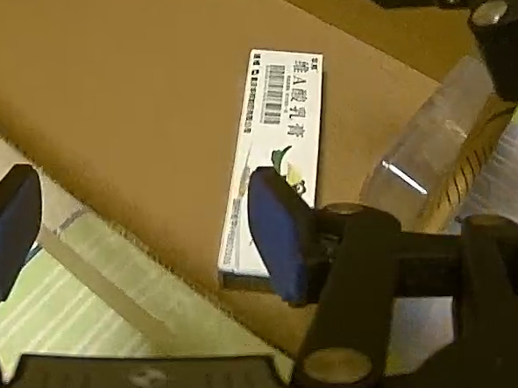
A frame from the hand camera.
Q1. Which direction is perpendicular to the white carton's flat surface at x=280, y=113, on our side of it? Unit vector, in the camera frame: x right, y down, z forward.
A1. [0.04, -0.49, -0.87]

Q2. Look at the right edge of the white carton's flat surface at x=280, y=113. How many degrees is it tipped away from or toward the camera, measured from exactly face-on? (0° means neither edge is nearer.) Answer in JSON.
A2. {"direction": "away", "degrees": 4}

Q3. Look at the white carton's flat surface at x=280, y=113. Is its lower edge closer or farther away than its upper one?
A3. Closer

